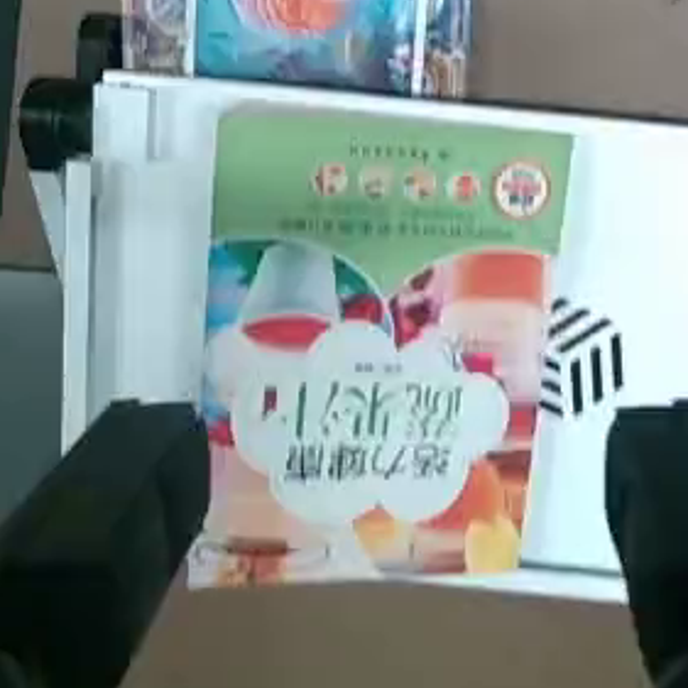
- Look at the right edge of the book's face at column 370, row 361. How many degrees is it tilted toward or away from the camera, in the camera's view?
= 3° away from the camera
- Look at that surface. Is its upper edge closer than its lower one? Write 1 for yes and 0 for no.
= 1
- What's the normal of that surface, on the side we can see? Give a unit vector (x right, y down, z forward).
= (0.02, 0.39, -0.92)
